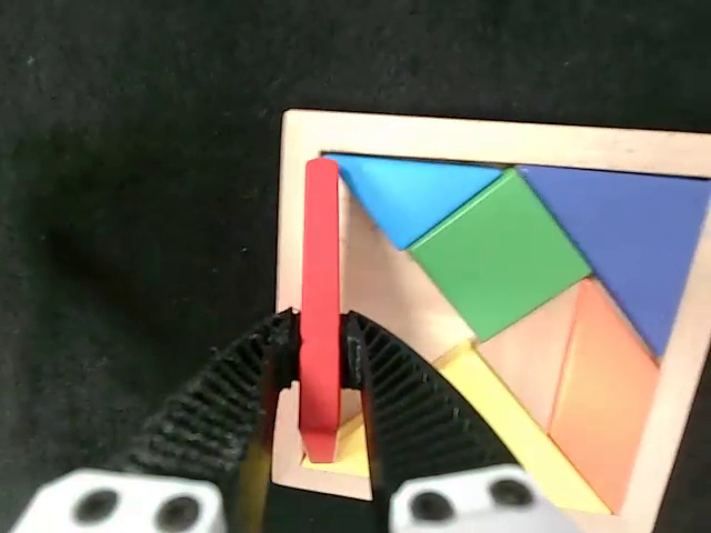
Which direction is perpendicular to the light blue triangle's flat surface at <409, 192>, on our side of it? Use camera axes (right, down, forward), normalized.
x=-0.14, y=0.25, z=-0.96
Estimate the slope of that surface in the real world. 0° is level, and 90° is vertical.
2 degrees
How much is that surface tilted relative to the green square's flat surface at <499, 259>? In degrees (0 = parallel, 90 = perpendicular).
2 degrees
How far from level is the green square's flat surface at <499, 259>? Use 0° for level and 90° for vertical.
1 degree
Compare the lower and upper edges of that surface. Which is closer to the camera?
the upper edge
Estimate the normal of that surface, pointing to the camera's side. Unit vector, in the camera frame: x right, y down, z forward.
x=-0.16, y=0.25, z=-0.96
